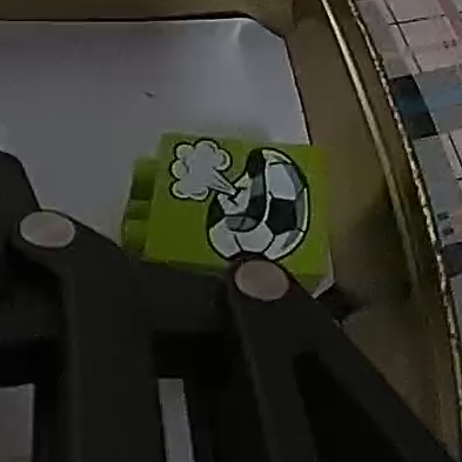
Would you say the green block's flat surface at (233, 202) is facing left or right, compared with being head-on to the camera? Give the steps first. Normal (right, down, forward): (0.21, -0.48, -0.85)
Result: Right.
